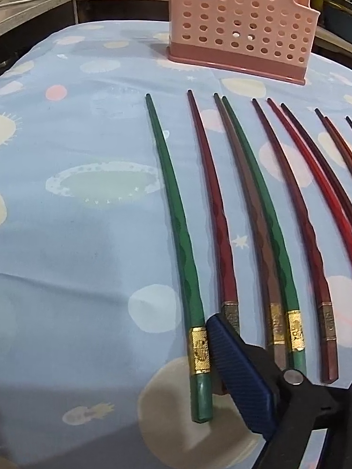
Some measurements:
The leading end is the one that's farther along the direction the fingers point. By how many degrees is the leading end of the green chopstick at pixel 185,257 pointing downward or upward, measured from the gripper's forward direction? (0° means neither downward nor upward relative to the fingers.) Up by 40°.
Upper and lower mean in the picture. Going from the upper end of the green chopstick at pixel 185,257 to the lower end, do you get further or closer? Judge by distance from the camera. Closer.
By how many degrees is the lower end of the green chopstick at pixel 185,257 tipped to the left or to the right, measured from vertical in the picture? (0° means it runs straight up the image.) Right by 10°.
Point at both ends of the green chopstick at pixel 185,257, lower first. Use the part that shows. 202,422 and 147,94
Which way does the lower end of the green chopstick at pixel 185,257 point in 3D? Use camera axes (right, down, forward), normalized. (0.15, 0.81, -0.56)
